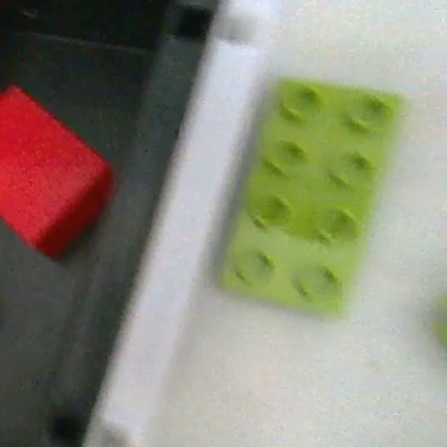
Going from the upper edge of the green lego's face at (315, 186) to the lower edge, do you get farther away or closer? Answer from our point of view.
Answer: closer
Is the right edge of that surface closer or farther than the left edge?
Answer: farther
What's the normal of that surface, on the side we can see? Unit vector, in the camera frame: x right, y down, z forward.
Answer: x=0.07, y=-0.15, z=-0.99
